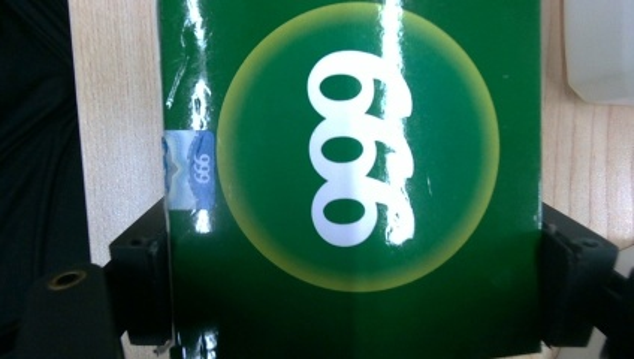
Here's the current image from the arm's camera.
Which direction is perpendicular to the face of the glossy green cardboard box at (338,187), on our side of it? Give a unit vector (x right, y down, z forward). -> [0.02, 0.08, -1.00]
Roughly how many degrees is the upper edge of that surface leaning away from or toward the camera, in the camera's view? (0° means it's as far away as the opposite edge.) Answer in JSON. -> {"direction": "toward", "degrees": 6}
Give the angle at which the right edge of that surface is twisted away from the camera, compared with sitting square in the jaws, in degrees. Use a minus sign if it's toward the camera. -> 1
